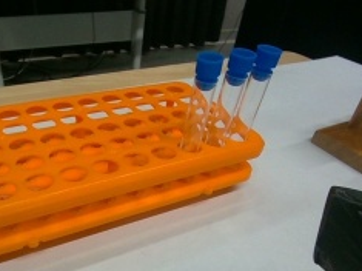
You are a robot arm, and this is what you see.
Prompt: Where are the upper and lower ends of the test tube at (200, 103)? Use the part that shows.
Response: (212, 51) and (190, 151)

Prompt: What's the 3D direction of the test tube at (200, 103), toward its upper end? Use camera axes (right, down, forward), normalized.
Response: [0.13, -0.78, -0.61]

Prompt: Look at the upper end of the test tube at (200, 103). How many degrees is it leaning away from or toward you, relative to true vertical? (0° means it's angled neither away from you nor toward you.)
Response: toward me by 8 degrees

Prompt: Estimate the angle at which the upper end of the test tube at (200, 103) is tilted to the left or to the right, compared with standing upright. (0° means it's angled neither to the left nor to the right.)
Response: to the left by 1 degree

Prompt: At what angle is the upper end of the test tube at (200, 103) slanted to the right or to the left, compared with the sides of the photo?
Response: to the right by 12 degrees

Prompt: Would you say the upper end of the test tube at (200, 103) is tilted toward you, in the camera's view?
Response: yes

